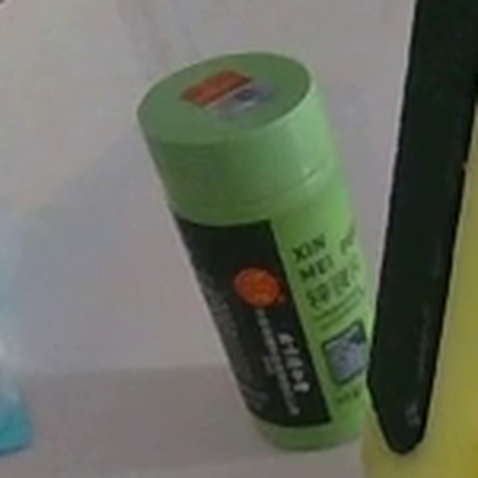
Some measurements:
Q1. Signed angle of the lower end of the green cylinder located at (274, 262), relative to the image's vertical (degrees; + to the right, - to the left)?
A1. 16

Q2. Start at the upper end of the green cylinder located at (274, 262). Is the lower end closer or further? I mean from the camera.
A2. further

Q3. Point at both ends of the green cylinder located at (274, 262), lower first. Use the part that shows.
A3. (325, 446) and (216, 58)

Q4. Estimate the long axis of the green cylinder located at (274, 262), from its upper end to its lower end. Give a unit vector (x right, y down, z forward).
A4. (0.23, 0.86, 0.45)

